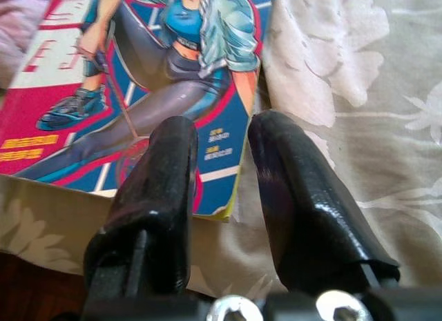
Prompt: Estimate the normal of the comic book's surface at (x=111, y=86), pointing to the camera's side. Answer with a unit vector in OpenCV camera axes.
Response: x=-0.04, y=-0.30, z=-0.95

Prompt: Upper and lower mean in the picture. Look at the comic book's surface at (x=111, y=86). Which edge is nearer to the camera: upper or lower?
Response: Lower

